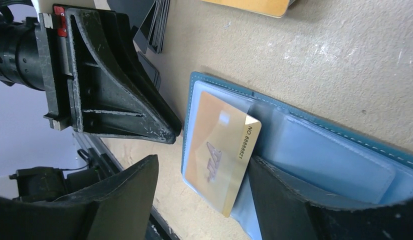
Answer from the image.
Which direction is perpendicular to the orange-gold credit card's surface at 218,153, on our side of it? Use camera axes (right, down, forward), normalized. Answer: (-0.72, 0.16, -0.68)
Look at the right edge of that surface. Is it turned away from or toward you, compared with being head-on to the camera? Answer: Toward.
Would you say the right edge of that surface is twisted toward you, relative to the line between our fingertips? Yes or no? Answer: Yes.
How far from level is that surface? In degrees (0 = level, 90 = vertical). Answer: 3 degrees.
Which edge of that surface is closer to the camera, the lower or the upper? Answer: Upper.
